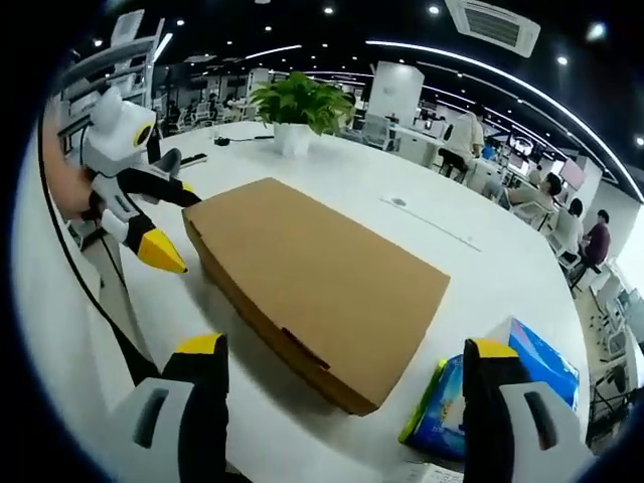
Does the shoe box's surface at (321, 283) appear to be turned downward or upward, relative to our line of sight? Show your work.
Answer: Normal (right, down, forward): (0.10, -0.78, -0.62)
Result: Up
